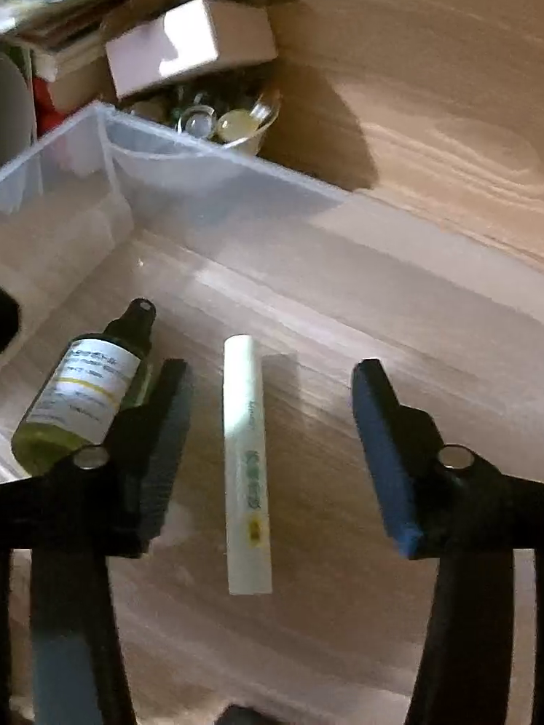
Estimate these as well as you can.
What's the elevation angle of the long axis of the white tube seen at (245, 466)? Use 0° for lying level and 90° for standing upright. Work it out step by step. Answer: Ends: upper (241, 335); lower (250, 594)
Axis, lower to upper (right, down, forward): (-0.05, -0.91, 0.41)
Up: (0.04, -0.47, -0.88)
Result: 4°
